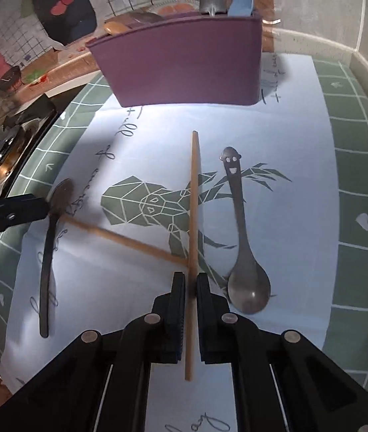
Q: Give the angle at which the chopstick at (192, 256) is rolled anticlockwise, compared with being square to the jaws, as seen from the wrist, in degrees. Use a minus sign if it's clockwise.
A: -2
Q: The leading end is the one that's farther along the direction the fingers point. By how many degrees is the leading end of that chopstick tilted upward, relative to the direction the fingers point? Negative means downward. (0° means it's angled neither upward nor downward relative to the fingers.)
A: 53
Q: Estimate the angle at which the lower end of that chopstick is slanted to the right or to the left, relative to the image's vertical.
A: left by 2 degrees
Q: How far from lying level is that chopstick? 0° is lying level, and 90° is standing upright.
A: 1 degree
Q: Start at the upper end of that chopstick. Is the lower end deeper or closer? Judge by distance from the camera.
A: closer
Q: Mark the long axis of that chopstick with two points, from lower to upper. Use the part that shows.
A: (189, 381) and (195, 131)
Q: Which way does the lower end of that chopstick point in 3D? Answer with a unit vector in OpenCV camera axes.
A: (-0.04, 0.91, -0.41)
